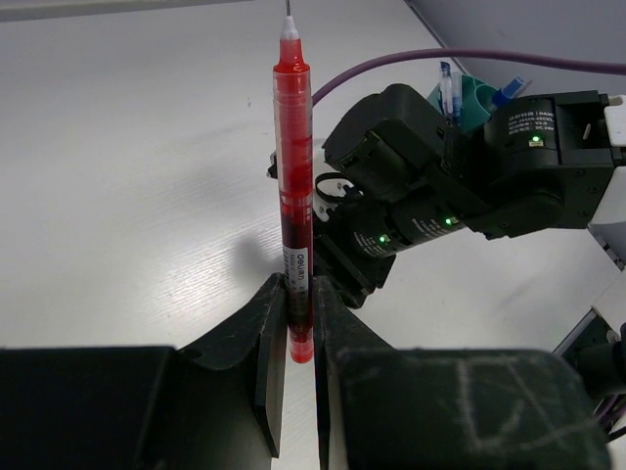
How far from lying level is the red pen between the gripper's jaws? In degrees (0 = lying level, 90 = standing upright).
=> 57 degrees
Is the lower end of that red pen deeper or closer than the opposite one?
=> deeper
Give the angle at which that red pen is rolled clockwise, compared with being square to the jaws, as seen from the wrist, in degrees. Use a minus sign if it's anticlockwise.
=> 0
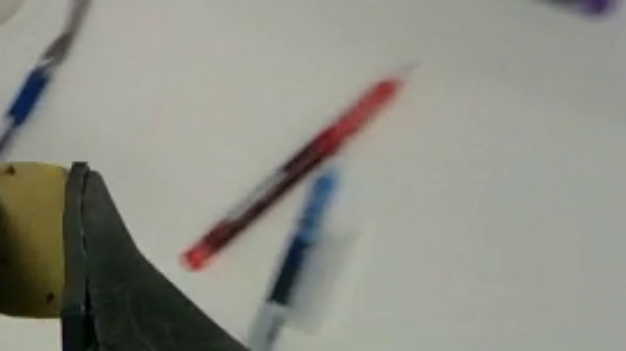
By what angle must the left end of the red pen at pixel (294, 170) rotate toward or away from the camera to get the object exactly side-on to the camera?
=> turn it 16 degrees toward the camera
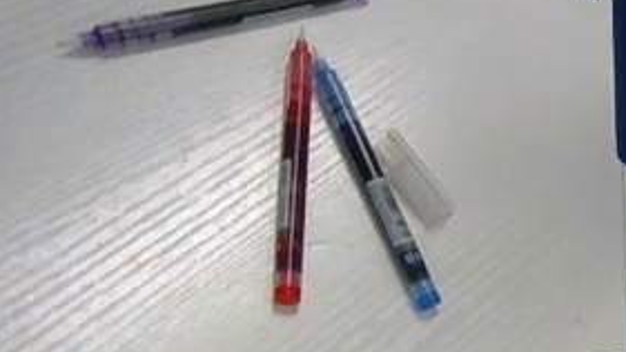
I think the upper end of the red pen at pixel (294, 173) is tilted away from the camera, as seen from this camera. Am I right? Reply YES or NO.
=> YES
